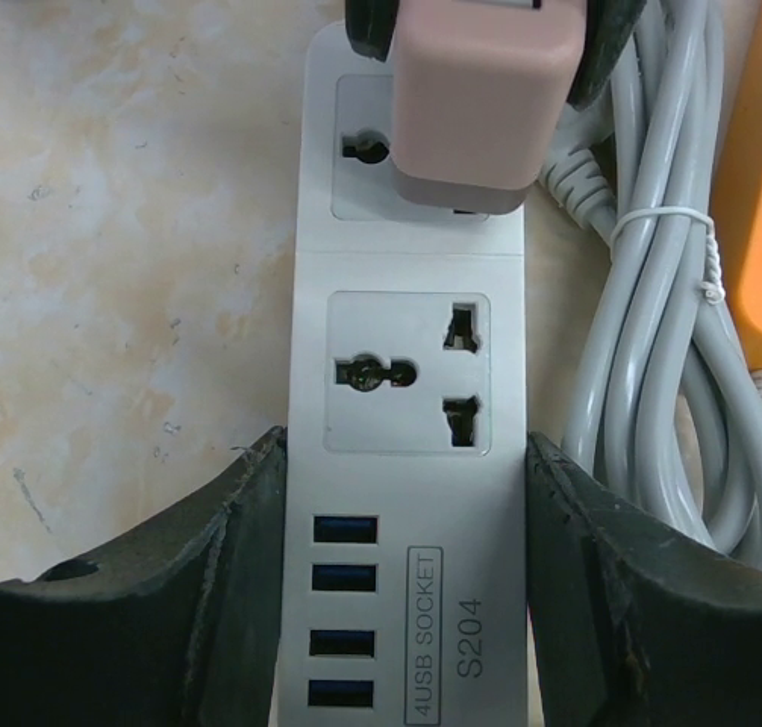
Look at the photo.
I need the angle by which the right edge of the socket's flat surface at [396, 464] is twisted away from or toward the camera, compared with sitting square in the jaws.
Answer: away by 1°
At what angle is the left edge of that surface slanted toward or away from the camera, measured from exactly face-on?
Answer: 0°
